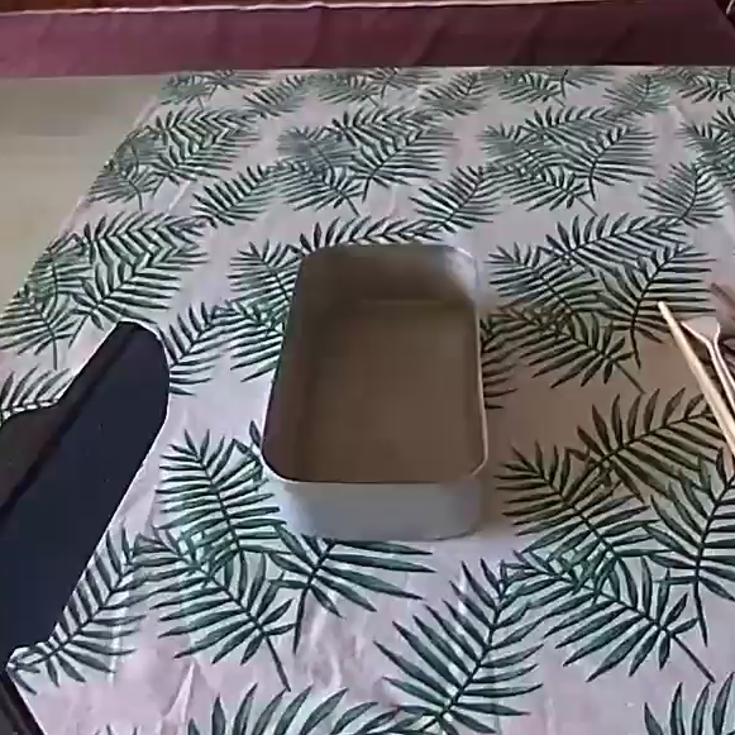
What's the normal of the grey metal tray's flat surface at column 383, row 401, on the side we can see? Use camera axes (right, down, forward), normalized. (-0.08, -0.69, -0.72)
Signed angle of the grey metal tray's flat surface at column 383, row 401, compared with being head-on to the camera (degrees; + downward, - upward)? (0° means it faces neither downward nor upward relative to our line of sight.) -41
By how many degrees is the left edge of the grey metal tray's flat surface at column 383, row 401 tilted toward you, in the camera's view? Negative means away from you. -6
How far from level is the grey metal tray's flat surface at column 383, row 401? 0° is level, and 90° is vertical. 1 degree
